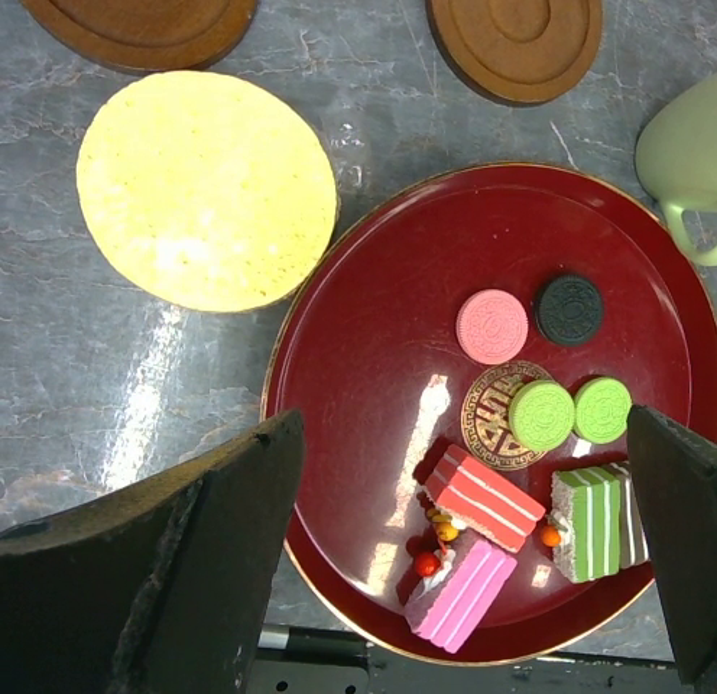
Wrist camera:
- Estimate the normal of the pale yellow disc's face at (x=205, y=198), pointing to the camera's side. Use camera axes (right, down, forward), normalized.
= [0.18, 0.11, -0.98]
